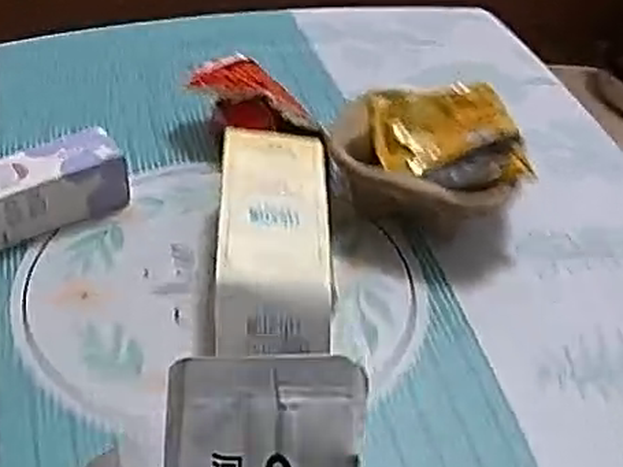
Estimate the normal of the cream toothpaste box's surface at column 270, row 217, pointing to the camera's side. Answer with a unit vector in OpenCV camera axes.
[0.15, -0.74, -0.66]

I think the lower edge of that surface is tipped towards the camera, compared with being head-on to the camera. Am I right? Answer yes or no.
Yes

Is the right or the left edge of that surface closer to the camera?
The left edge

